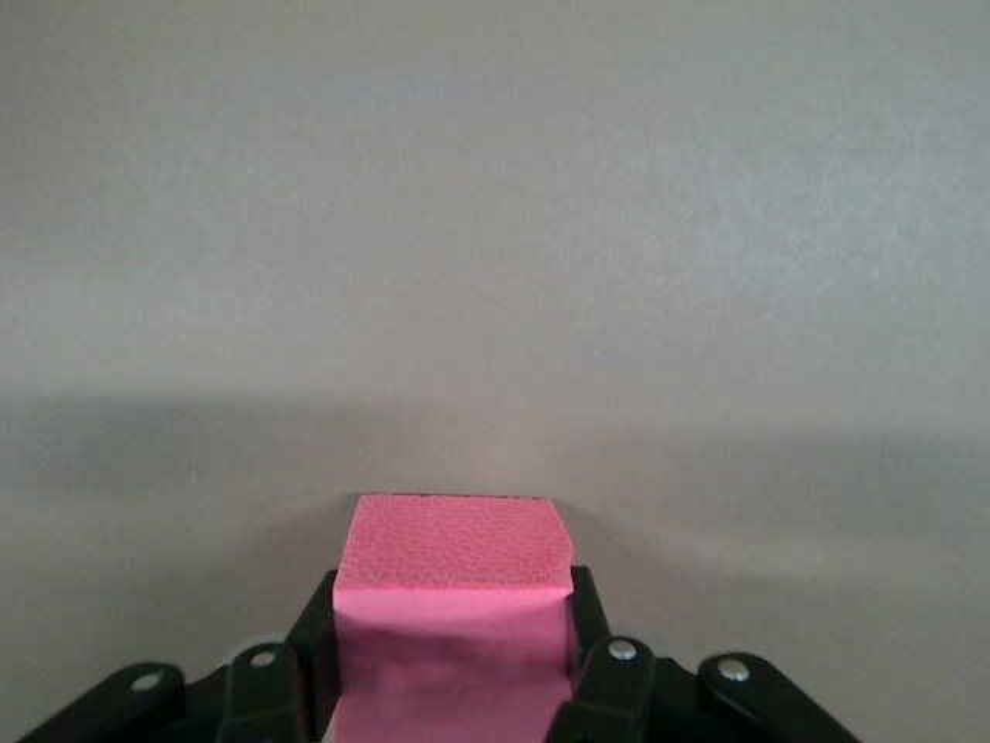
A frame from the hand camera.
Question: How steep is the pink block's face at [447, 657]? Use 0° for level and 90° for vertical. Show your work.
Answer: Normal (right, down, forward): (0.08, 0.14, -0.99)
Up: (0.00, 0.06, -1.00)
Result: 7 degrees

